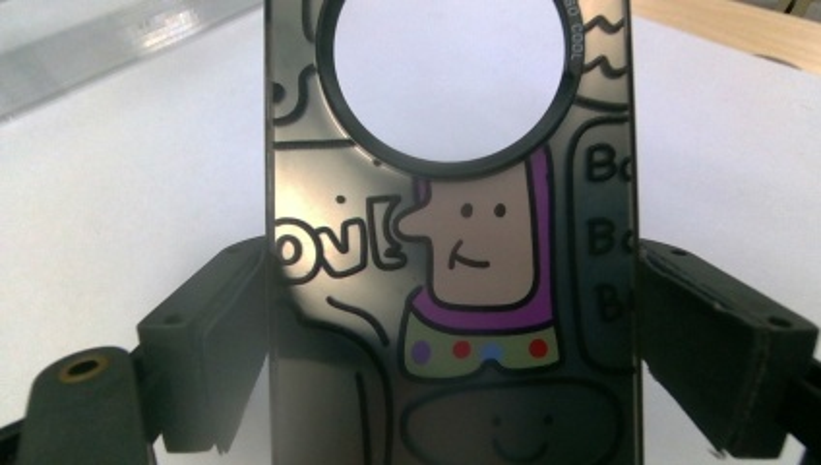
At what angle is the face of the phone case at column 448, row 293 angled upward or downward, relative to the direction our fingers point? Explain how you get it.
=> Normal (right, down, forward): [-0.03, 0.00, -1.00]
Fingers: [-0.01, -0.31, 0.95]
Result: 18° upward
